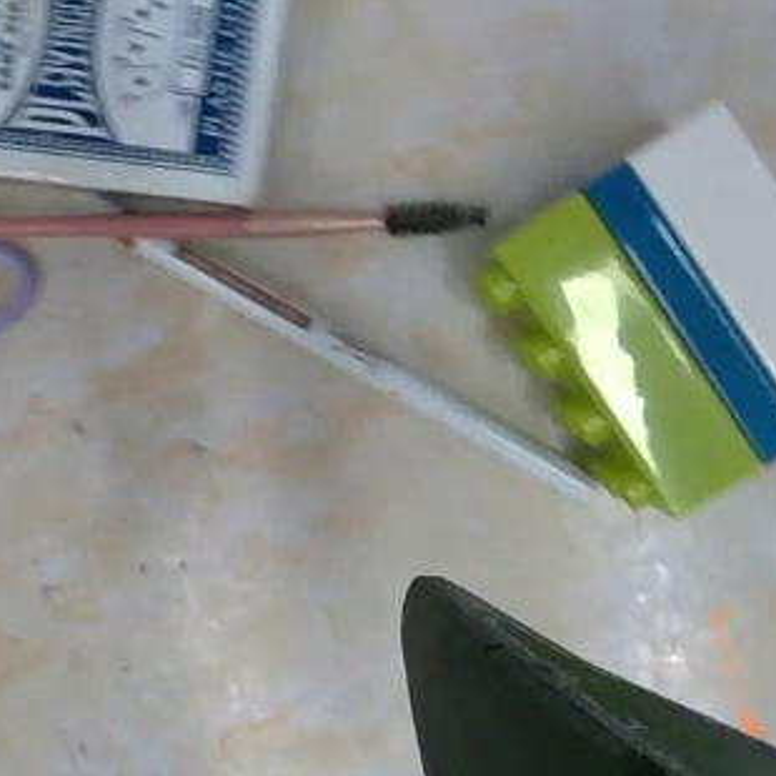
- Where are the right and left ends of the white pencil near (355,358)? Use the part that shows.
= (594,492) and (130,233)
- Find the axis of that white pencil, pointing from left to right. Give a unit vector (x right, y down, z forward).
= [0.86, 0.50, 0.07]
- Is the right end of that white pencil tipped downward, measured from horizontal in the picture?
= yep
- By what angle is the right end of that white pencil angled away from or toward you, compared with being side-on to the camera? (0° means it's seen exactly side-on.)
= away by 2°
